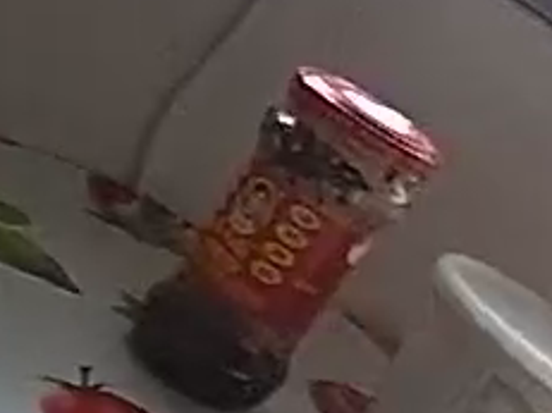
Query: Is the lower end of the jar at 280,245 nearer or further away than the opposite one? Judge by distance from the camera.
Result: further away
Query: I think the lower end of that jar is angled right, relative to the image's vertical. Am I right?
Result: no
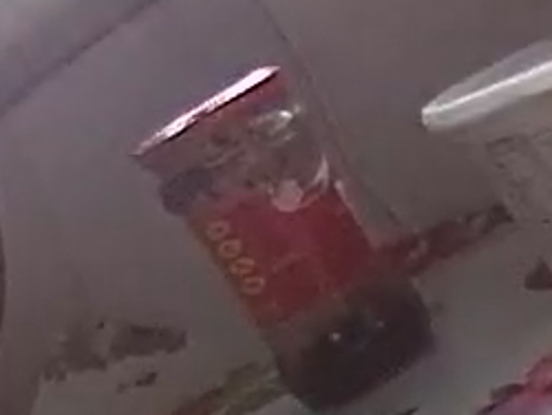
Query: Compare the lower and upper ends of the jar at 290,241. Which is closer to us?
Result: upper
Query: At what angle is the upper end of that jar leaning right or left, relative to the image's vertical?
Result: left by 31°
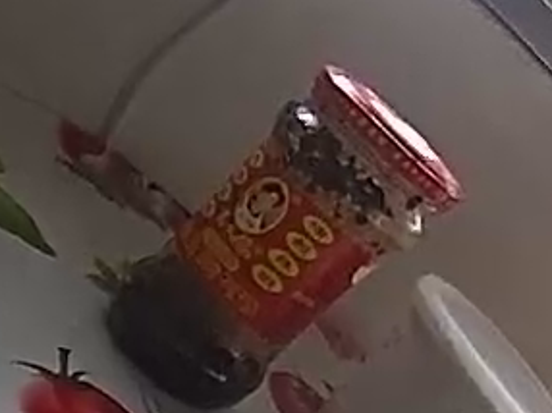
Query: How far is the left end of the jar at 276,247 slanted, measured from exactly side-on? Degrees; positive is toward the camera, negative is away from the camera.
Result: -15
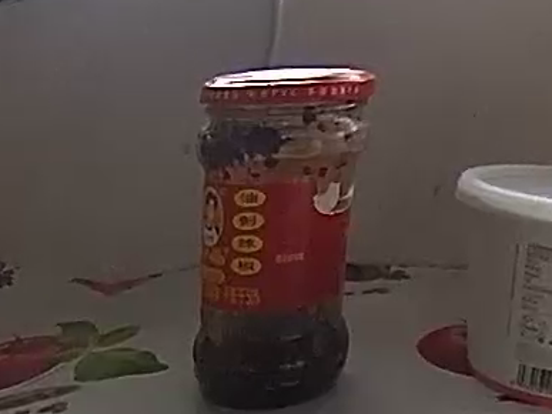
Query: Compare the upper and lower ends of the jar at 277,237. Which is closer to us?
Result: upper
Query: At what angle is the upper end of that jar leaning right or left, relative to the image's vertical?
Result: right by 4°
